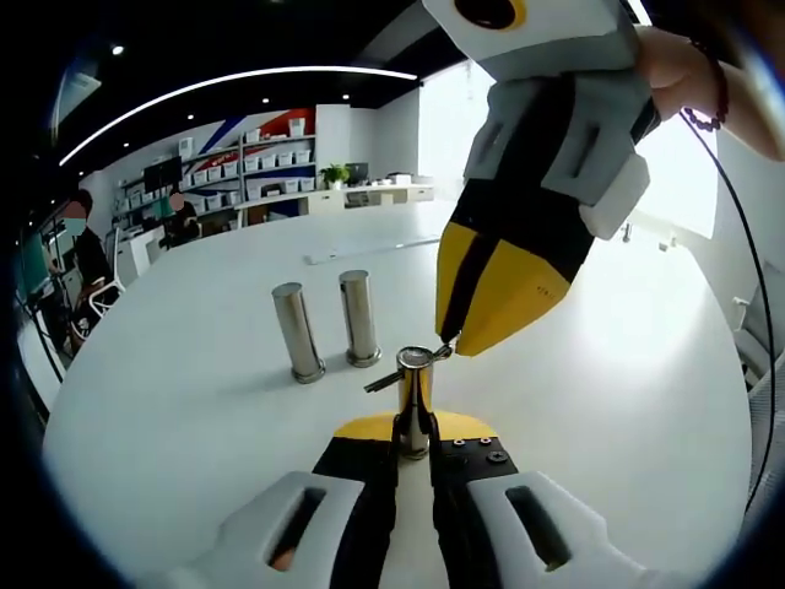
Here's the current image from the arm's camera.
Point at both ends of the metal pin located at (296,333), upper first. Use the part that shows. (284,283) and (311,382)
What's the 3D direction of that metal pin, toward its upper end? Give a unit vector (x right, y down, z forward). (-0.04, -0.90, -0.43)
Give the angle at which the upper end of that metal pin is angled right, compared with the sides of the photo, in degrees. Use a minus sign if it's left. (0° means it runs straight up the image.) -15
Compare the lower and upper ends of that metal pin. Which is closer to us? the upper end
